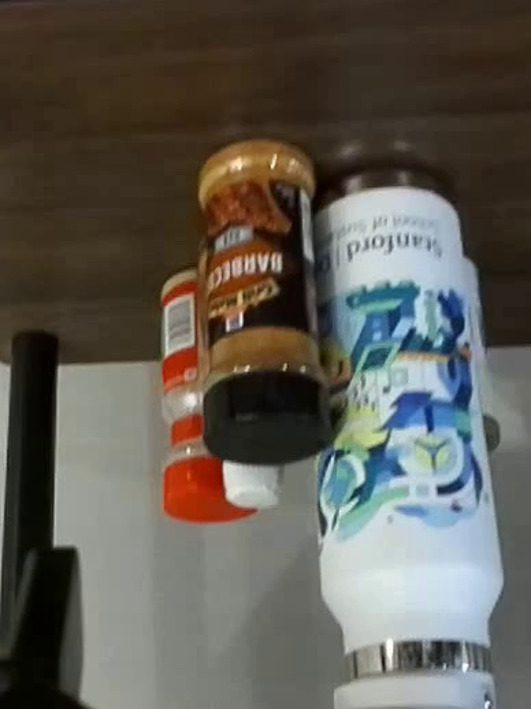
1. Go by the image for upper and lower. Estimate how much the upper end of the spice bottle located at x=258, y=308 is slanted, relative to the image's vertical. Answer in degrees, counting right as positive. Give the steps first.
Ends: upper x=247, y=141; lower x=268, y=465
Result: -4
